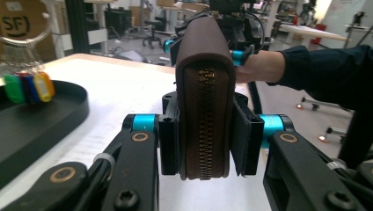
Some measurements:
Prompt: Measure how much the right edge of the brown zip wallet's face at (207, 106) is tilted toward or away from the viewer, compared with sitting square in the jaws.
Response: 0°

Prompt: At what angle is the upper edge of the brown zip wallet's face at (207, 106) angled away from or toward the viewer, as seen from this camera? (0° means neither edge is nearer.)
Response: 20° toward

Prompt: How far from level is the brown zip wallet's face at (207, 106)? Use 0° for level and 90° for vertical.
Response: 82°

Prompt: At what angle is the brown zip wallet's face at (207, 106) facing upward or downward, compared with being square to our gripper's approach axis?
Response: 2° down

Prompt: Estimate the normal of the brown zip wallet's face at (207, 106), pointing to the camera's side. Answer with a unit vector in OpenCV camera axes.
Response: [0.00, 0.34, -0.94]

